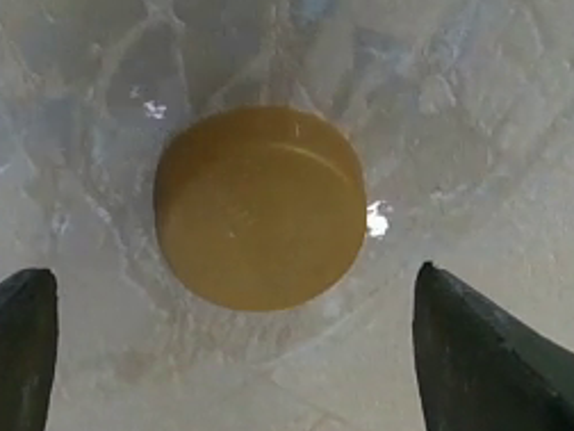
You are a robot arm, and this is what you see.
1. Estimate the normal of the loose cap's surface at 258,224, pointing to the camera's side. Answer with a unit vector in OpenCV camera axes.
(0.12, 0.54, -0.83)
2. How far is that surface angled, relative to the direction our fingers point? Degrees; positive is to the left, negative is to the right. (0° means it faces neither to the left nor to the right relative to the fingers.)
-5
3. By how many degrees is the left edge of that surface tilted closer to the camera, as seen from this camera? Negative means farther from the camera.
6
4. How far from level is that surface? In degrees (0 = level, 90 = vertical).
1°
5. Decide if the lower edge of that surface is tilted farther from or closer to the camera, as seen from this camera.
farther
